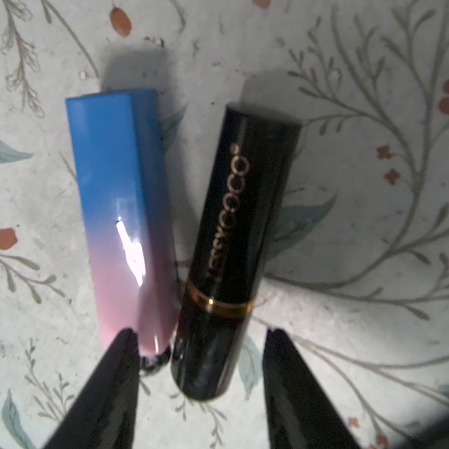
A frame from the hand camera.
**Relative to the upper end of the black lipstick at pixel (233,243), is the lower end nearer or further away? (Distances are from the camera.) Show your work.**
Ends: lower (192,400); upper (267,109)
Axis, upper to lower (right, down, forward): x=-0.24, y=0.87, z=0.44
Result: Further away

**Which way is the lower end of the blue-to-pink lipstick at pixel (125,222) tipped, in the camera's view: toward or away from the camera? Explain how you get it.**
Ends: lower (148,366); upper (103,92)
Axis, upper to lower (right, down, forward): x=0.11, y=0.91, z=0.39
Result: Away from the camera

